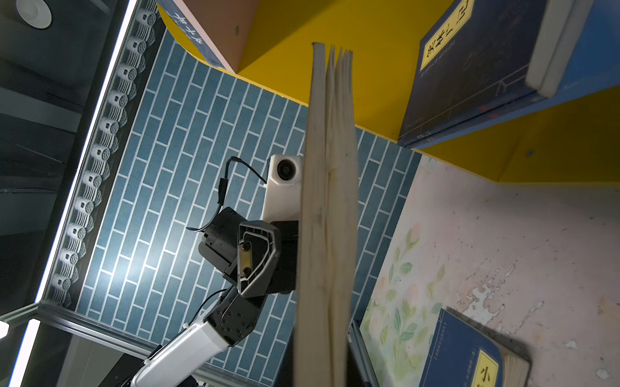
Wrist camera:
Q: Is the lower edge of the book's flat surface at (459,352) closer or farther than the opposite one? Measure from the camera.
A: closer
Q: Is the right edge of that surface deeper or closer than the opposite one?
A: closer
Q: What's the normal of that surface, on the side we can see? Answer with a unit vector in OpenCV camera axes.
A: (-0.94, -0.32, 0.09)
